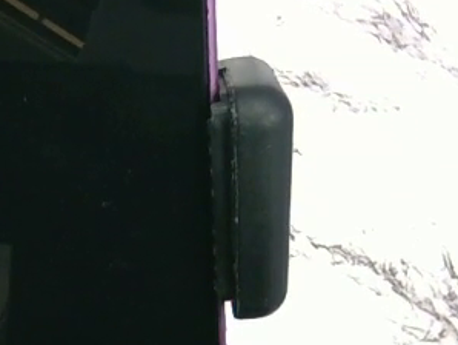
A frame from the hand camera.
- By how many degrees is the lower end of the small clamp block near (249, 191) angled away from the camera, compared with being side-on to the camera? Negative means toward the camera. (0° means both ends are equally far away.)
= 17
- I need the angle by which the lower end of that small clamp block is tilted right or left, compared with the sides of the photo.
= 1° left
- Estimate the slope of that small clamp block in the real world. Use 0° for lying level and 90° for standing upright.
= 29°
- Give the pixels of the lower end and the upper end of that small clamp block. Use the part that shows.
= (247, 318) and (251, 56)
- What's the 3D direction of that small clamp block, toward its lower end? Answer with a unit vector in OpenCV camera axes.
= (0.02, 0.97, 0.25)
